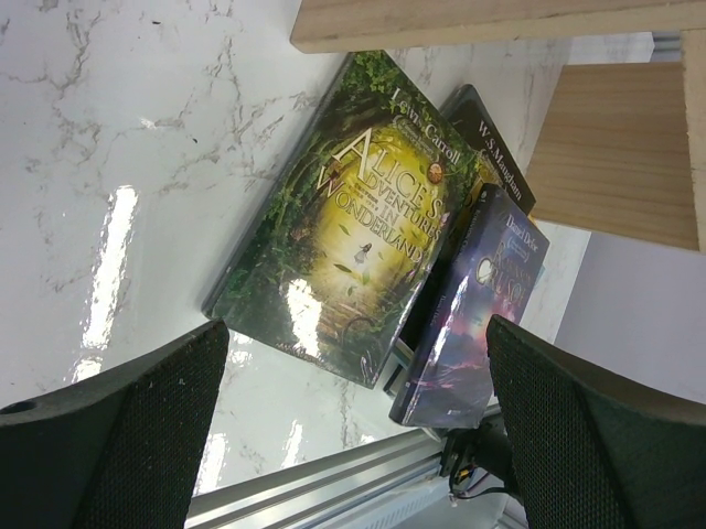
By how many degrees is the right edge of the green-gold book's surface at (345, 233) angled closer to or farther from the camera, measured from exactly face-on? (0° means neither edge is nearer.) Farther from the camera by 33 deg.
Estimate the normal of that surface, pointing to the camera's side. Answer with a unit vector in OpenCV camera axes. x=0.56, y=0.16, z=-0.81
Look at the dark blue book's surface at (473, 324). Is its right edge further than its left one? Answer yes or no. Yes.
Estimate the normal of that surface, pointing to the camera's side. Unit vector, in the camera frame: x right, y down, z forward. x=0.67, y=0.24, z=-0.70
